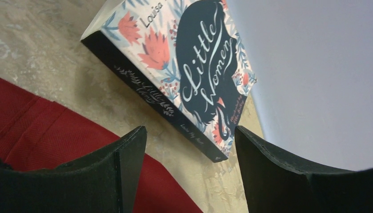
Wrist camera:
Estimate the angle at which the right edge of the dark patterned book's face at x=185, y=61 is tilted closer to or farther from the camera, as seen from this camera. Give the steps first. Normal (right, down, forward): (0.76, 0.07, -0.65)
Result: farther by 49 degrees
